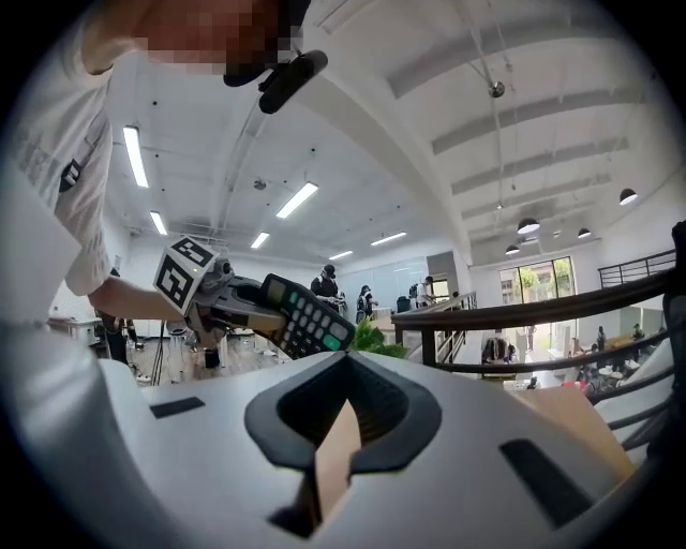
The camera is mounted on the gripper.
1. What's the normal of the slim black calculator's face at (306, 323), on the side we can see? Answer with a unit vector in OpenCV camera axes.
(-0.34, 0.07, -0.94)
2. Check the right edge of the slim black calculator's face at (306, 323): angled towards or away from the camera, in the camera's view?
Towards
